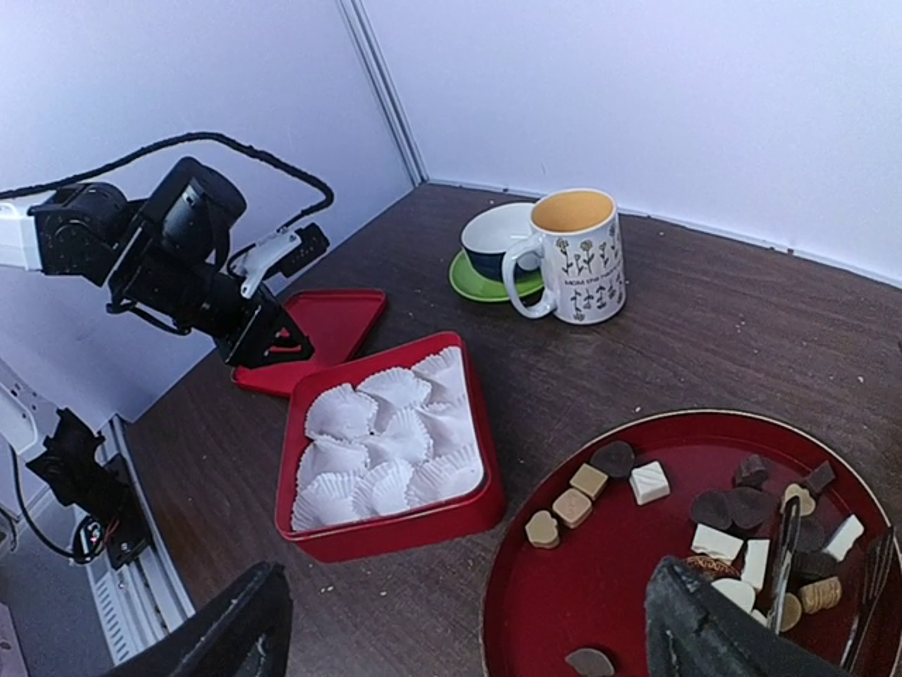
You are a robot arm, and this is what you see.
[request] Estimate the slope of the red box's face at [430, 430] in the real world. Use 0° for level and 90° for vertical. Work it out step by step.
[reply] Normal (right, down, forward): x=-0.27, y=-0.65, z=-0.71
Up: x=-0.30, y=-0.71, z=-0.64
Result: 6 degrees
